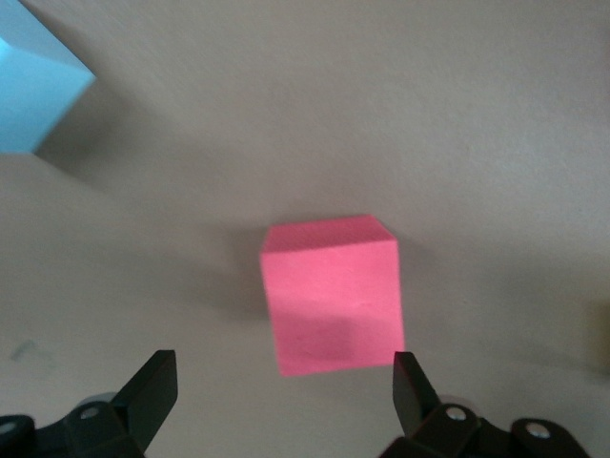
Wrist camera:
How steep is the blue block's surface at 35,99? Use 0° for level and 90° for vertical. 88 degrees
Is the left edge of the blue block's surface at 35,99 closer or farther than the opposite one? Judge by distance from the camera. Closer
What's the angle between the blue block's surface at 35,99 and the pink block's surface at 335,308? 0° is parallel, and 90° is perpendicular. 88 degrees
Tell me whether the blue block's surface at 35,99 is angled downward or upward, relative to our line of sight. Down
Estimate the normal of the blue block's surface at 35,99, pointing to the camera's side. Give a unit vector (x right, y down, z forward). x=0.68, y=0.70, z=0.19
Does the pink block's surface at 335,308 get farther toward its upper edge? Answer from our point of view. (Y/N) N
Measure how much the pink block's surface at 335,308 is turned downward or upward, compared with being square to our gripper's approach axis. Down by 8 degrees
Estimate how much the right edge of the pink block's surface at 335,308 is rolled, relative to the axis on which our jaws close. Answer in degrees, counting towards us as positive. 0
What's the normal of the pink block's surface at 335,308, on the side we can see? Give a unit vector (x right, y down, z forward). x=0.00, y=0.22, z=-0.98
